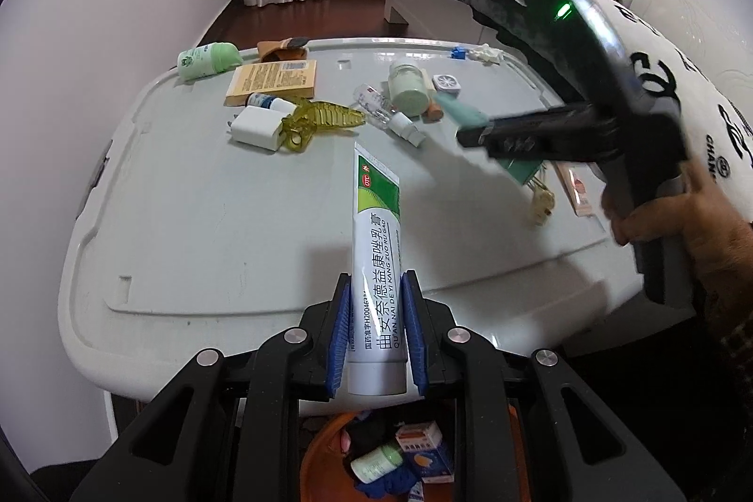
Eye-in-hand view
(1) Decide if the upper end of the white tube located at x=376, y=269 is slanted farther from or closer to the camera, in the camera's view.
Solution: farther
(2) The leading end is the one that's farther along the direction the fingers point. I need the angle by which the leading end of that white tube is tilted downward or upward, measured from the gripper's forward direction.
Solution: 44° up
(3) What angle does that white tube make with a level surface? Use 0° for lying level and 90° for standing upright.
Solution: 2°
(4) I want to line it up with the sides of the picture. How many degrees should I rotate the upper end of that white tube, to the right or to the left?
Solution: turn it 1° right
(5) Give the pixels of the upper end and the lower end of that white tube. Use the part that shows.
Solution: x=374, y=143 and x=378, y=395
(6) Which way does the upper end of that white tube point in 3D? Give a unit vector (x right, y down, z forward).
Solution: [-0.02, -0.92, 0.40]
